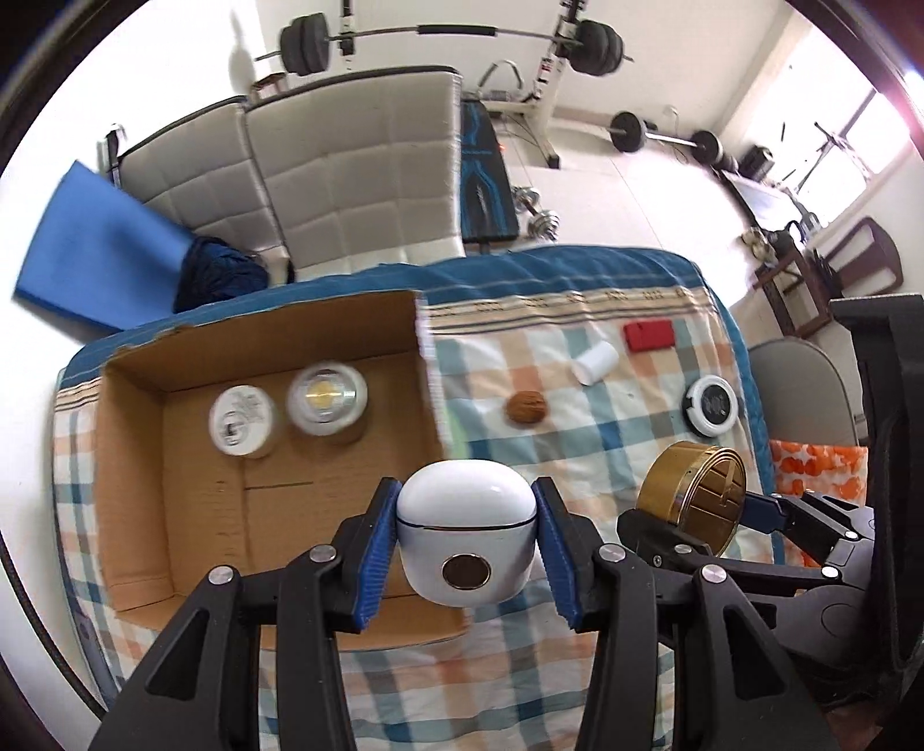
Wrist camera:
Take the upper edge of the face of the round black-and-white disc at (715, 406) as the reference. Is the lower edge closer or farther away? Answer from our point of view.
Closer

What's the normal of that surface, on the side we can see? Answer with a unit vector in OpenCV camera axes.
(-0.09, -0.30, -0.95)

